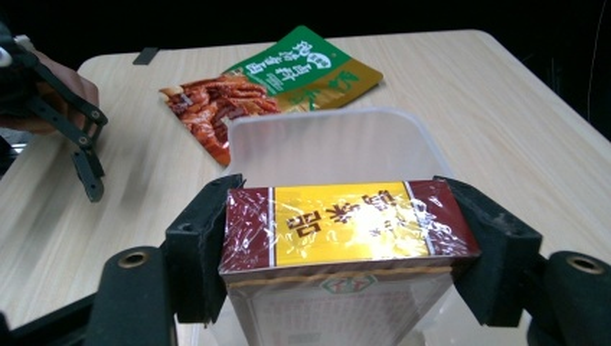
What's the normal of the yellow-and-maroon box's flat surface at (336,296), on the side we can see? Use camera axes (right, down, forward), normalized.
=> [0.10, 0.70, -0.71]
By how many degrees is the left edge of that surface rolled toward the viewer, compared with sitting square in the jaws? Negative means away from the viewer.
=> 6
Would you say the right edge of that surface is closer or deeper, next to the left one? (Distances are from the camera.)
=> Deeper.
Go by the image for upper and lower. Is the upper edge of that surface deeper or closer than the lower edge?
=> Closer.
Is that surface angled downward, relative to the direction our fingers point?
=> Yes.
